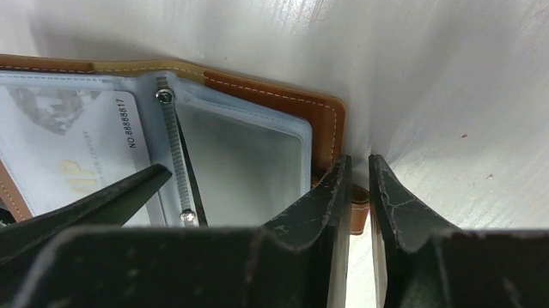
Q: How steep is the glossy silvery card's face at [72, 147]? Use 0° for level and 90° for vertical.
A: 12 deg.
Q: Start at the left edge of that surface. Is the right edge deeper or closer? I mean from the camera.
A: Closer.
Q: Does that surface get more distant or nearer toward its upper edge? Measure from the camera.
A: Nearer.
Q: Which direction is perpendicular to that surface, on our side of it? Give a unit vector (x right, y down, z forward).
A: x=-0.21, y=0.59, z=-0.78
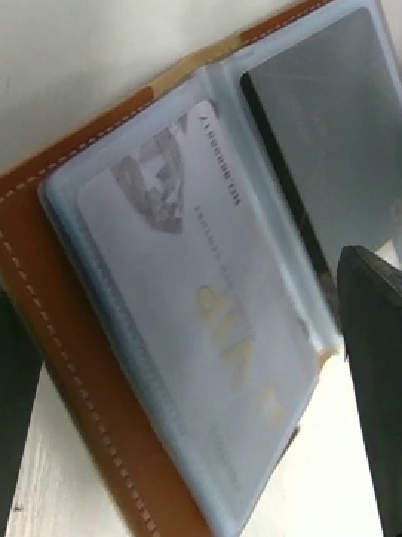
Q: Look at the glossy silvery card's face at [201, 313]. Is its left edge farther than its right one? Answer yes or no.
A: No.
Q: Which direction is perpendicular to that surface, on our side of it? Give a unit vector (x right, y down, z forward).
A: x=0.74, y=-0.01, z=-0.67
